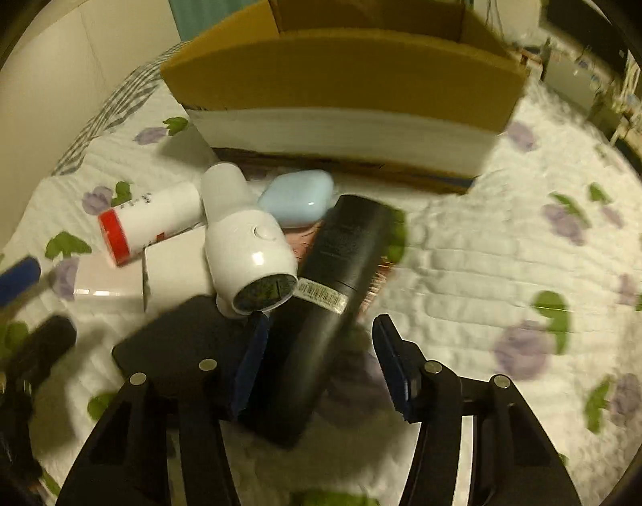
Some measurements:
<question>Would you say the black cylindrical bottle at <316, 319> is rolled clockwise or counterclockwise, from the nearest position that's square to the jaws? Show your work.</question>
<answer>Ends: upper <363, 196>; lower <265, 438>
Axis, lower to upper (right, down, forward): x=0.36, y=-0.85, z=0.39
Fingers: x=0.00, y=-0.25, z=0.97
Result: clockwise</answer>
